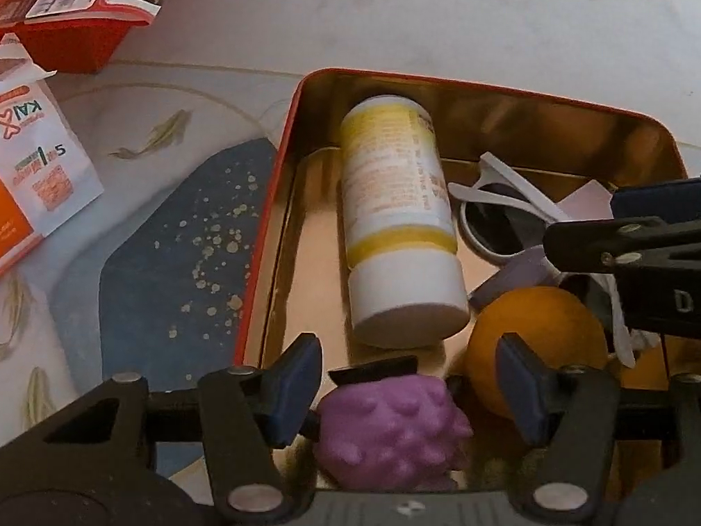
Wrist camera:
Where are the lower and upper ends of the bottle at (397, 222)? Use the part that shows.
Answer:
(412, 349) and (383, 95)
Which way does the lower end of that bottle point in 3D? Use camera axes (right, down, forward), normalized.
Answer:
[0.06, 0.89, -0.46]
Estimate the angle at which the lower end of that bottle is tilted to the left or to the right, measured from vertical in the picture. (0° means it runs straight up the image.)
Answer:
7° right.
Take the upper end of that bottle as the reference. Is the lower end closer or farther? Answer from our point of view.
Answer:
Closer.
